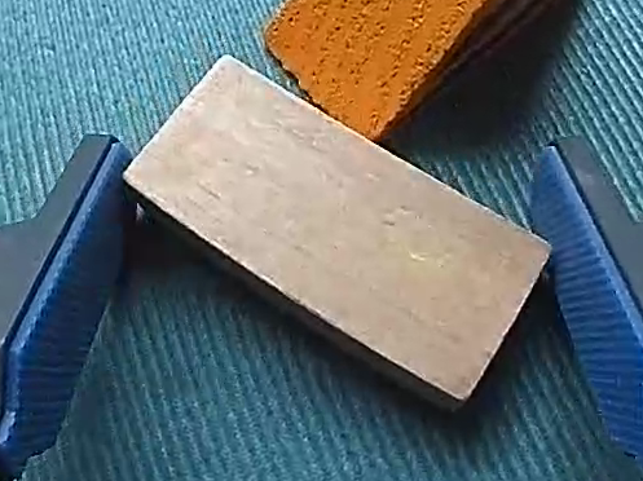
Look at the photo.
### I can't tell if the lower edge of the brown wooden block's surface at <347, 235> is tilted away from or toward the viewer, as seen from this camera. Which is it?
toward the viewer

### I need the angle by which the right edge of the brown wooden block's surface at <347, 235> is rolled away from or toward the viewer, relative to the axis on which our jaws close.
1 degree toward the viewer

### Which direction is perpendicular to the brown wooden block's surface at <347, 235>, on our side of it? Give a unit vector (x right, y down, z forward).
(-0.01, -0.28, -0.96)

